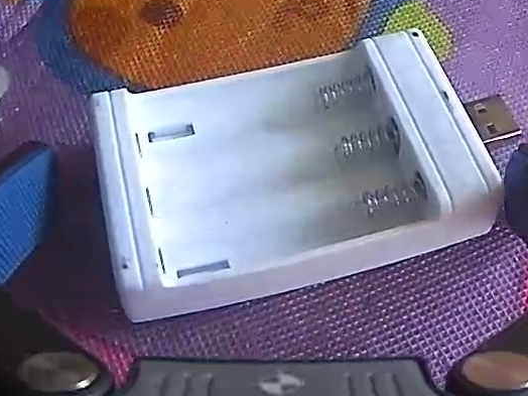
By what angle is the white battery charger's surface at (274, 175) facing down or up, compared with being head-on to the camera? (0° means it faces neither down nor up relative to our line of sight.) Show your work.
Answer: Normal (right, down, forward): [-0.02, -0.45, -0.89]
Result: Up by 28 deg
